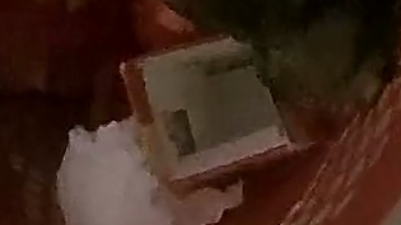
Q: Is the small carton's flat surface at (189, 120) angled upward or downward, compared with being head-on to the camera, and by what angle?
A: Up by 6°.
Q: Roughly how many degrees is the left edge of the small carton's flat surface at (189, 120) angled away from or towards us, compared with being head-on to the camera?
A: Away by 2°.
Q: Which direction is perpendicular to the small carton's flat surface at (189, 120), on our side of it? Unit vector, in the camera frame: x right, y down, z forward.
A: [-0.01, -0.11, -0.99]
